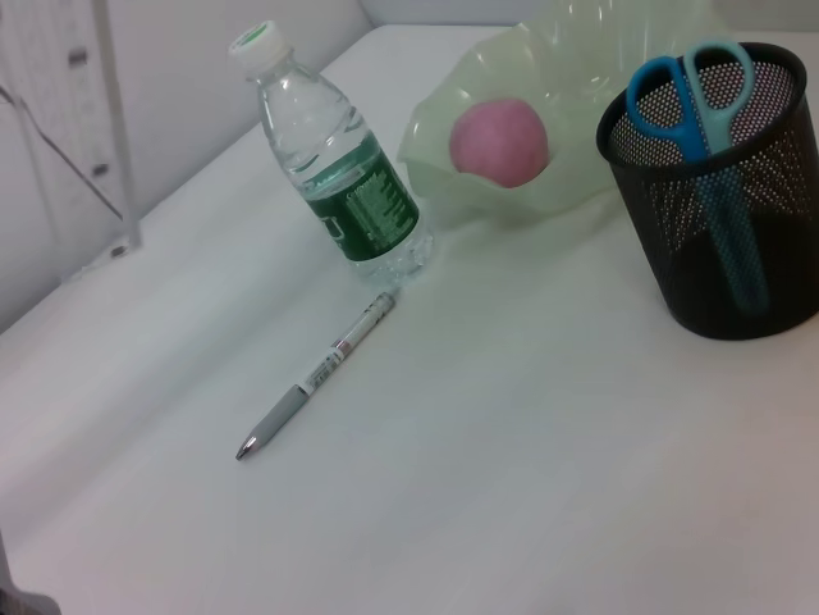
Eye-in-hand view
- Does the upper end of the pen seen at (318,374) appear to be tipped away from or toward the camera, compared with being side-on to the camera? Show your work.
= Ends: upper (395,293); lower (238,459)
Axis, lower to upper (right, down, forward): x=0.65, y=-0.70, z=0.28
Result: Away from the camera
